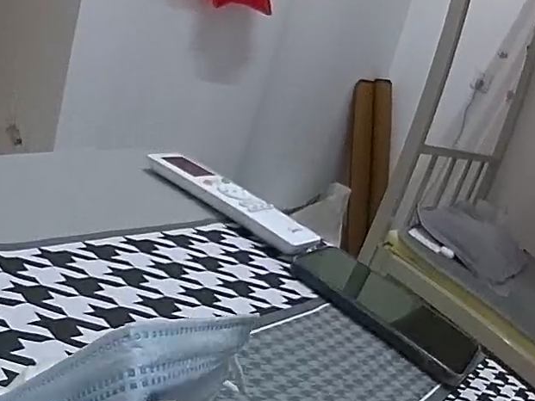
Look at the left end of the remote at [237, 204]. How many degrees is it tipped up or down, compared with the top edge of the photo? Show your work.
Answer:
Ends: left [149, 152]; right [323, 259]
Result: 32 degrees up
